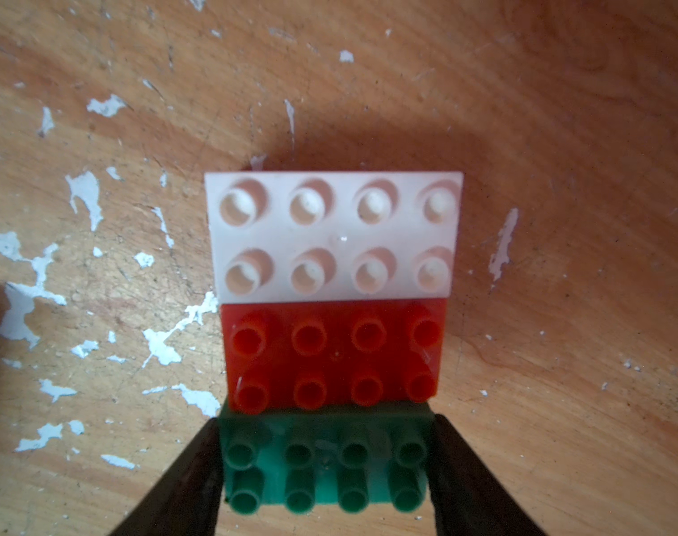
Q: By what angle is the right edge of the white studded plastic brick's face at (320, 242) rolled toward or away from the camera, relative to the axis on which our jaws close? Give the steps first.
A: Normal (right, down, forward): [0.09, 0.23, -0.97]
Line between the fingertips: [1.00, 0.01, 0.03]
Result: 4 deg away from the camera
